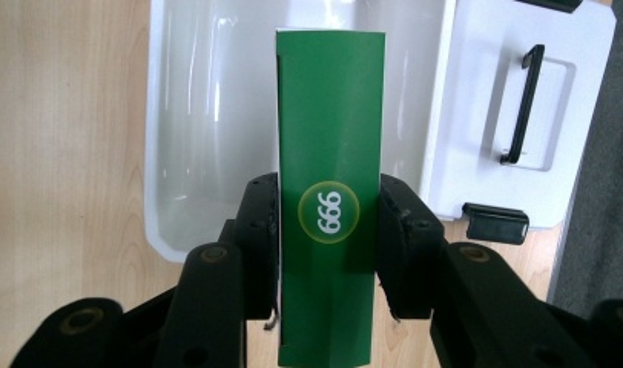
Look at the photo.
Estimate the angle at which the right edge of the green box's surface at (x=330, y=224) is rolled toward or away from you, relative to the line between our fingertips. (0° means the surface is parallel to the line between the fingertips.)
away by 1°

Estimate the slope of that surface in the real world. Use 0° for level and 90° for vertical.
5°

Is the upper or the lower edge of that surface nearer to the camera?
upper

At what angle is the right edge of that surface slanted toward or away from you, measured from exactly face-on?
away by 7°

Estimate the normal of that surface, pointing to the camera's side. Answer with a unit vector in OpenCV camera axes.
[0.07, 0.17, -0.98]

